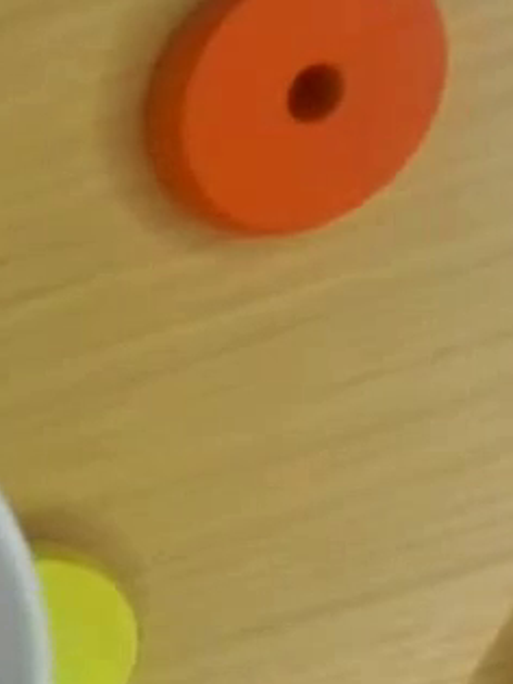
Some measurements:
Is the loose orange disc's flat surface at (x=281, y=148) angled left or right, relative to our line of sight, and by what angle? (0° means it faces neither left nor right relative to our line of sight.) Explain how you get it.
Normal (right, down, forward): x=0.45, y=0.18, z=-0.88
Result: 27° right
